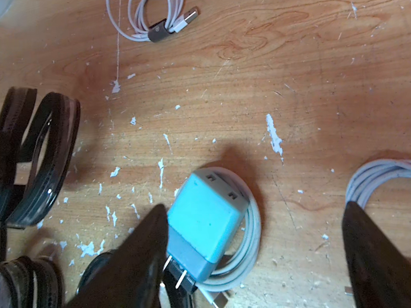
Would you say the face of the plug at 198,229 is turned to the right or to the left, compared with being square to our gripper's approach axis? left
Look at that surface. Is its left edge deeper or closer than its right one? deeper
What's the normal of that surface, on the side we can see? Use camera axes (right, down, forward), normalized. [-0.46, 0.01, -0.89]
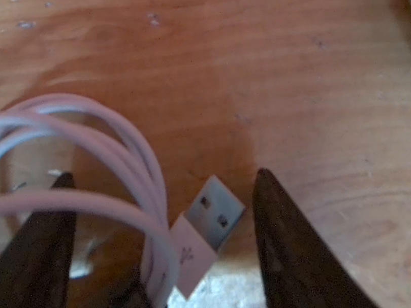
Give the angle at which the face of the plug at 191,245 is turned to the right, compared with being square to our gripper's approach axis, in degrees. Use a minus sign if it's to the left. 2
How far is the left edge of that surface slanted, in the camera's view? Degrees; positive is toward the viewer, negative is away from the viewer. 6
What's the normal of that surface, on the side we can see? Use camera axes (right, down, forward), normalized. [0.13, 0.25, -0.96]
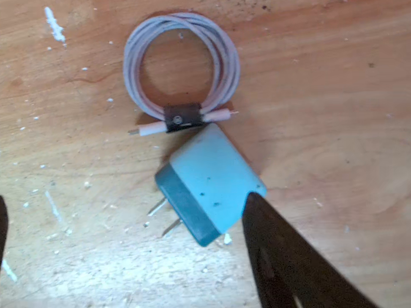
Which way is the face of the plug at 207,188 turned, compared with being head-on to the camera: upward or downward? down
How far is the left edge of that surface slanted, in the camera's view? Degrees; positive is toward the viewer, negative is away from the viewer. 4
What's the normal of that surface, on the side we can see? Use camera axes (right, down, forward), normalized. [0.07, 0.16, -0.98]
